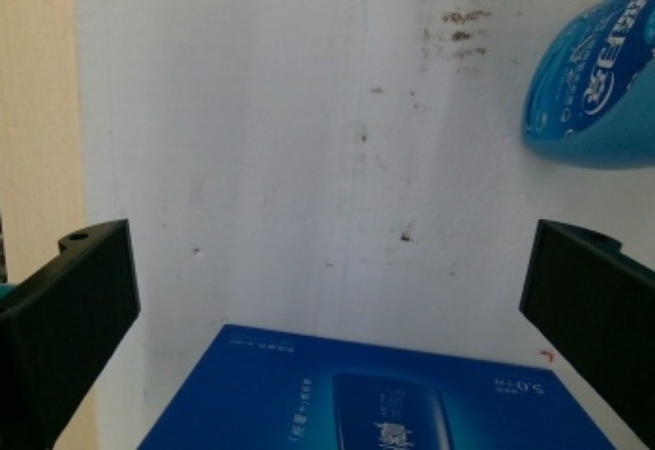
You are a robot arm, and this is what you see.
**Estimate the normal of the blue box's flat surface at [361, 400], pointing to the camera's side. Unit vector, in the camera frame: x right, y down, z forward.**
[0.10, -0.97, -0.21]

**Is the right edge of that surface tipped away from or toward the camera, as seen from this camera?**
away

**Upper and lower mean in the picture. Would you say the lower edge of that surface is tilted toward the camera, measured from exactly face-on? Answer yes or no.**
yes

